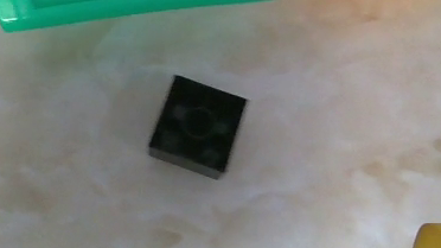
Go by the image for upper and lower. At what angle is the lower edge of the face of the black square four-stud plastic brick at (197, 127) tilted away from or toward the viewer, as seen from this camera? Toward the viewer by 15 deg
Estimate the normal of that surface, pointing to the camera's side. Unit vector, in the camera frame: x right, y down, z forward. [0.14, -0.27, -0.95]
